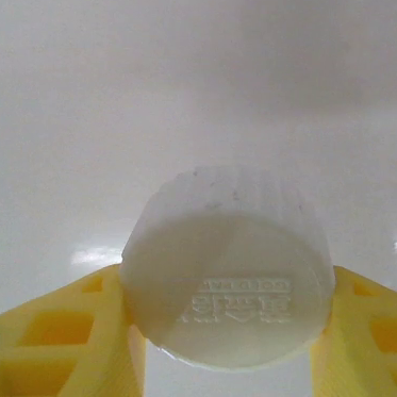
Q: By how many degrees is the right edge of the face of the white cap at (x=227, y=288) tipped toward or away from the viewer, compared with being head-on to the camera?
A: 3° toward.
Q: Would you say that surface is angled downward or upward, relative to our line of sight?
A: Down.
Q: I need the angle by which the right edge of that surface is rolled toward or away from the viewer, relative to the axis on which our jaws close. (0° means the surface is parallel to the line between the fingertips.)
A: 2° toward.
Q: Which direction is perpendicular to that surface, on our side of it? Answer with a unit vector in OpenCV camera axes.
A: x=-0.11, y=0.45, z=-0.89
